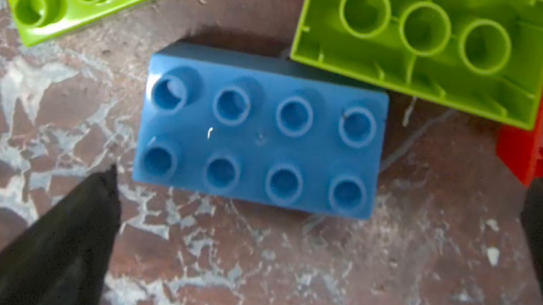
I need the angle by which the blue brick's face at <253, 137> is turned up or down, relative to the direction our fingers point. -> 32 degrees up.
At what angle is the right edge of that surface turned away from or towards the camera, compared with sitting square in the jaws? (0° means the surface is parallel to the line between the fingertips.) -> 0 degrees.
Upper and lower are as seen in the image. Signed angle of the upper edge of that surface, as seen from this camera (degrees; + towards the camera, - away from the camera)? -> 17
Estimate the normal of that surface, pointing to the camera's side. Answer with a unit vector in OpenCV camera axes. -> x=-0.08, y=0.32, z=-0.94
